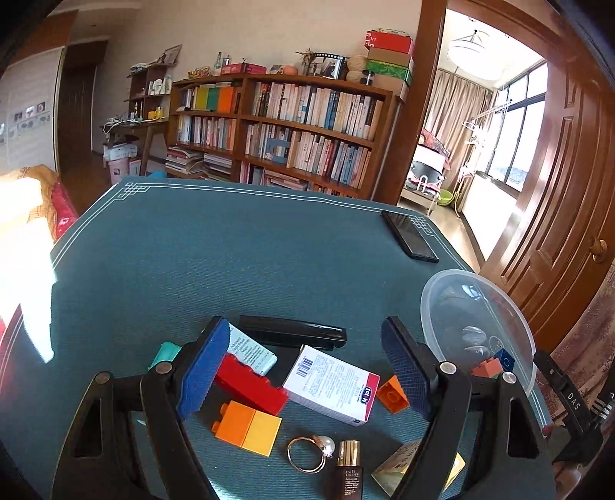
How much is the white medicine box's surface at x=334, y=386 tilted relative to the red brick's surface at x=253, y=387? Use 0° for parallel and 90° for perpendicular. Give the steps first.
Normal (right, down, forward): (0.21, -0.77, -0.61)
Other normal: (0.22, -0.80, -0.55)
Result: 4°.
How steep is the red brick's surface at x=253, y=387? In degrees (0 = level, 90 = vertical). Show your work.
Normal (right, down, forward): (0.22, -0.80, -0.55)
Up: (0.21, -0.78, -0.58)
Result: 2°.
